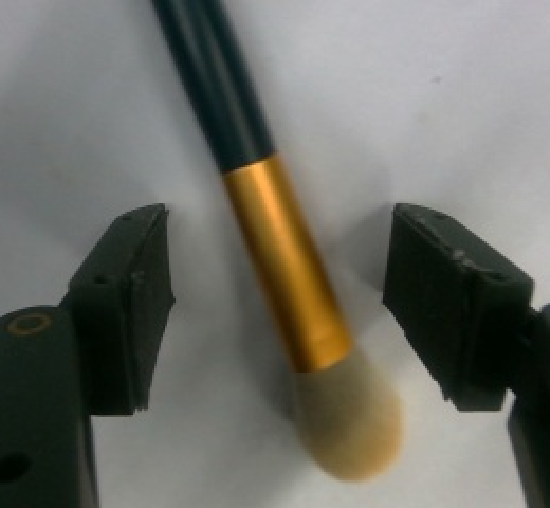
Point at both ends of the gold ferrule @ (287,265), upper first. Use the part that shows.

(250,164) and (324,368)

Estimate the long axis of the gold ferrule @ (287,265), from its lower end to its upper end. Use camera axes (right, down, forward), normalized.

[-0.33, -0.90, -0.29]

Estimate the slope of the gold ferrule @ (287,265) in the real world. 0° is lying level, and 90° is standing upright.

2°

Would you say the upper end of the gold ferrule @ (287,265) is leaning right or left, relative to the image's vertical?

left

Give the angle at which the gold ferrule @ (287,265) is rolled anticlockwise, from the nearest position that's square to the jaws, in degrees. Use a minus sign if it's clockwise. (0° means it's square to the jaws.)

21

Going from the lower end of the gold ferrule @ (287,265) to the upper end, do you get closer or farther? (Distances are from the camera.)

closer

